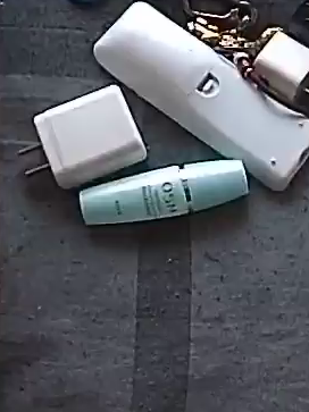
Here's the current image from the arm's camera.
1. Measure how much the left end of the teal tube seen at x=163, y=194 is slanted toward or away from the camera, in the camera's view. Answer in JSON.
{"direction": "none", "degrees": 0}
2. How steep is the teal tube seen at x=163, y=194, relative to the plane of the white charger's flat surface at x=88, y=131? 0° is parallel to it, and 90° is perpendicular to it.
0°
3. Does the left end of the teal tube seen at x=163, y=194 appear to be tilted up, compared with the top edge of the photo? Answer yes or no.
no
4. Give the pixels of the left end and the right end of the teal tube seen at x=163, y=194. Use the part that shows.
x=79, y=209 and x=247, y=176
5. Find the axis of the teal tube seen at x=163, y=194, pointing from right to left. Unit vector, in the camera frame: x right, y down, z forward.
(-0.98, 0.20, 0.02)
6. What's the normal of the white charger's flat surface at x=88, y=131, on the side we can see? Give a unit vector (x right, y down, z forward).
(-0.07, -0.20, -0.98)
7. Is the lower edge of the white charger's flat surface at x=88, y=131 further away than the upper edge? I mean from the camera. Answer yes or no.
no
